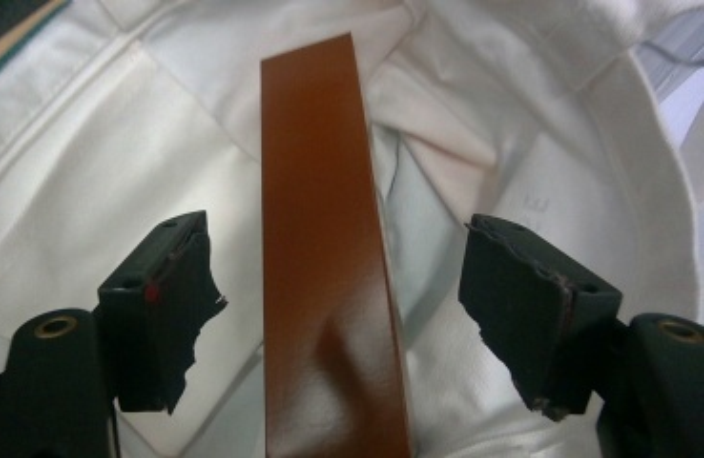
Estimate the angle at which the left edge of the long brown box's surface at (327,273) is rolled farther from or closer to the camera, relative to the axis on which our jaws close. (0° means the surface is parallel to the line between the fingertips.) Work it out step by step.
Normal (right, down, forward): [-0.19, -0.38, -0.90]
Line between the fingertips: [0.99, 0.01, 0.13]
Result: 18 degrees farther
